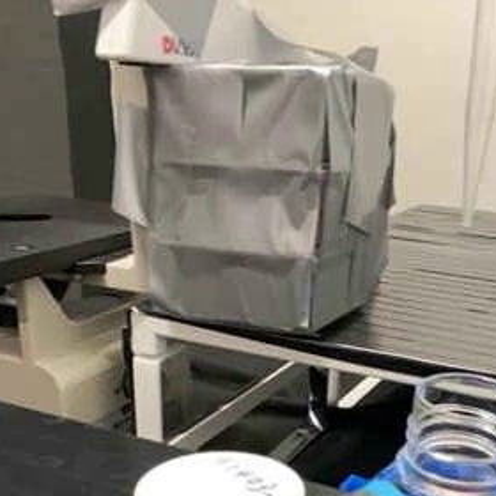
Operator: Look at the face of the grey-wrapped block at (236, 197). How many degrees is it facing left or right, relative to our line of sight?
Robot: Left by 29°.
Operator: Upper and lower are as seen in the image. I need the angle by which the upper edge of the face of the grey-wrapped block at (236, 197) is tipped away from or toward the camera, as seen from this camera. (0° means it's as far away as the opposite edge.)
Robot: Toward by 3°.
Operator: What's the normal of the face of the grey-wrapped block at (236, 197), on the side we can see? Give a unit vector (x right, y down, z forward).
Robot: x=-0.47, y=0.09, z=-0.88
